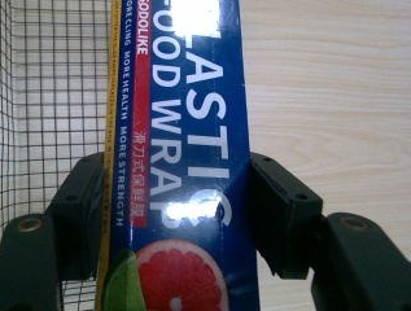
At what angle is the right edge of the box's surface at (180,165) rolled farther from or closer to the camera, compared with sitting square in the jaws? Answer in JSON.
{"direction": "farther", "degrees": 11}
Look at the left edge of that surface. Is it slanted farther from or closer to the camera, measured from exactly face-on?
Closer
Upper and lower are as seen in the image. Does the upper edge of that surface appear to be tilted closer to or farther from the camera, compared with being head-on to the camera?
Farther
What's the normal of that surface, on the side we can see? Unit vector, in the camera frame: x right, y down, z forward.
[0.38, -0.26, -0.89]
